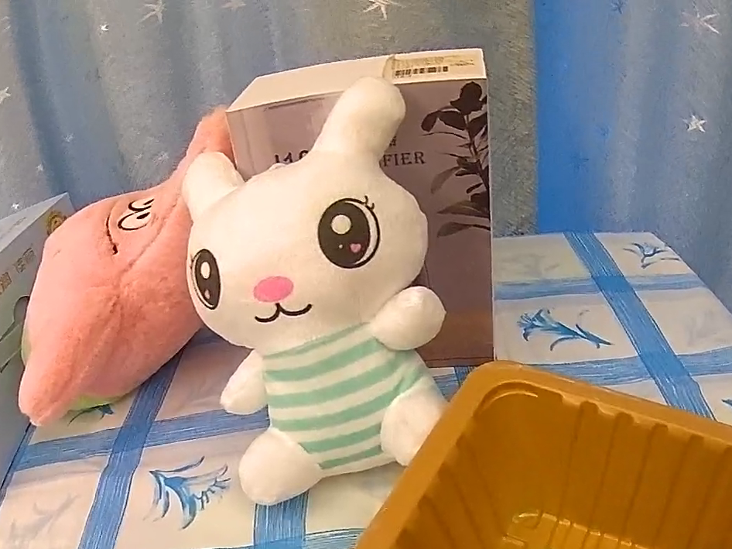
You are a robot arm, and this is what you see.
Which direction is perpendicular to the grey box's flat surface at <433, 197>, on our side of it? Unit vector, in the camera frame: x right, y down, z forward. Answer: [-0.10, 0.45, -0.89]
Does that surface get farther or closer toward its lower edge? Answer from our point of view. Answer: Farther
